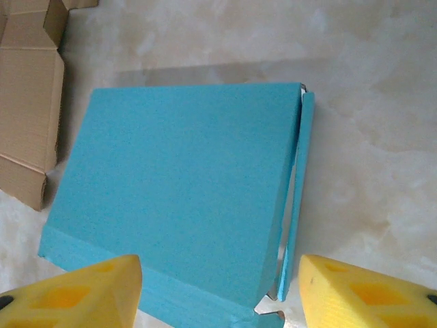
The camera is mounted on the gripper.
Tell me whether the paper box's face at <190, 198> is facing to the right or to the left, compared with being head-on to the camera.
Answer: Left.
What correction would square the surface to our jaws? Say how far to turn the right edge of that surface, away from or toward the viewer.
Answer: Turn it 25 deg away from the viewer.
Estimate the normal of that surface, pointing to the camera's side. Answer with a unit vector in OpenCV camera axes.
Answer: x=-0.43, y=-0.28, z=-0.86
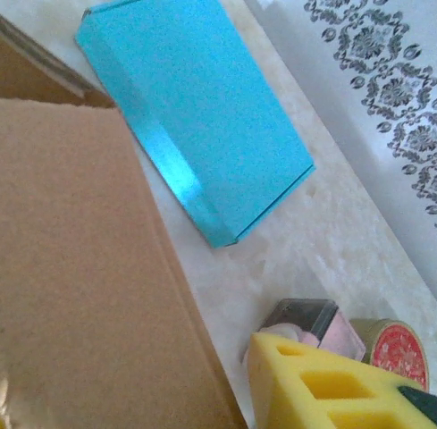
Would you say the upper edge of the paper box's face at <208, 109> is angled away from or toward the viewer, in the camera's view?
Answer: Away.
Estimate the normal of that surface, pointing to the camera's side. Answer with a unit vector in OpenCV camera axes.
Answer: x=0.58, y=-0.19, z=-0.79
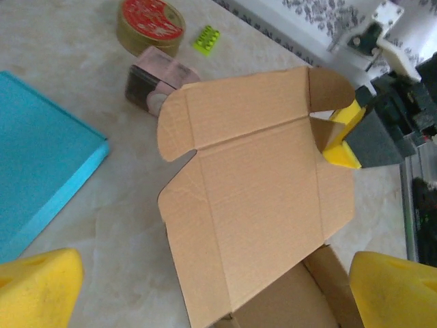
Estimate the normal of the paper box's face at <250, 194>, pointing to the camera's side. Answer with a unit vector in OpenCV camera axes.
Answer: x=0.58, y=0.07, z=-0.81
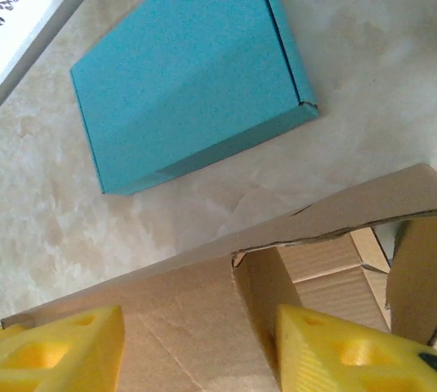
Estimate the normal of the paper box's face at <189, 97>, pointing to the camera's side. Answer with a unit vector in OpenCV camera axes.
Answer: x=-0.50, y=0.11, z=-0.86
